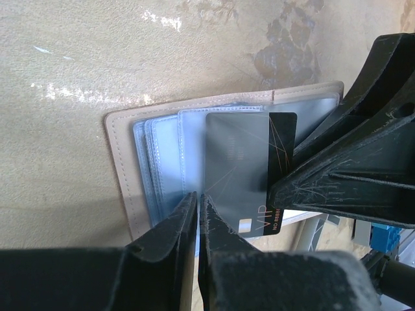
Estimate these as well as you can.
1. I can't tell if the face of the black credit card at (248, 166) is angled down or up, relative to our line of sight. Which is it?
Down
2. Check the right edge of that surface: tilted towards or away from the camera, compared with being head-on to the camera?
Away from the camera
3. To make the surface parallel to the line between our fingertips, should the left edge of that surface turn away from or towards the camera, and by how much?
Turn it 10 degrees away from the camera
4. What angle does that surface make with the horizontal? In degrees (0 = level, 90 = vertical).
29 degrees
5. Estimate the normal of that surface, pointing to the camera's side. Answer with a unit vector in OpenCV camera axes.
(0.17, 0.32, -0.93)
